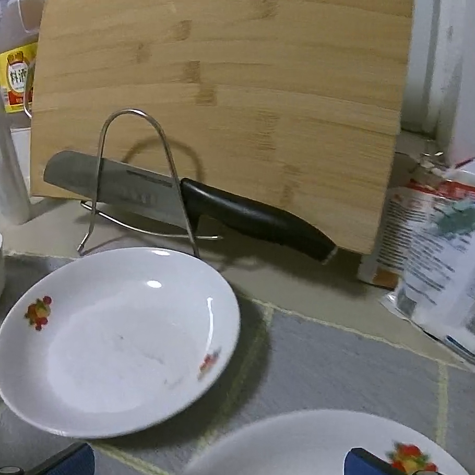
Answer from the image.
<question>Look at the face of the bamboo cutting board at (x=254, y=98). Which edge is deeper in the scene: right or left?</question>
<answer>left</answer>
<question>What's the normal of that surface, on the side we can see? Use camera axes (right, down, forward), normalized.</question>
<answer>x=-0.33, y=0.20, z=-0.92</answer>
